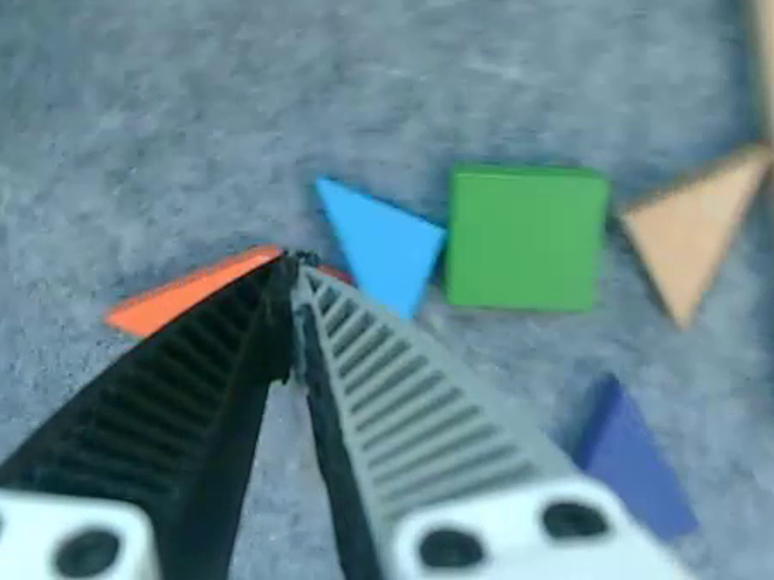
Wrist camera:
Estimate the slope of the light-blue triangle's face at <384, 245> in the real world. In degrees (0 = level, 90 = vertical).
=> 18 deg
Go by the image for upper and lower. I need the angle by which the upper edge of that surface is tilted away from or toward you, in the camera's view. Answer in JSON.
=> {"direction": "toward", "degrees": 7}
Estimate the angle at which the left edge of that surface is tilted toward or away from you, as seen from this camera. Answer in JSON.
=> {"direction": "toward", "degrees": 8}
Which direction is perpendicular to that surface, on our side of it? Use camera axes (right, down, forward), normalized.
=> x=0.14, y=0.18, z=-0.97
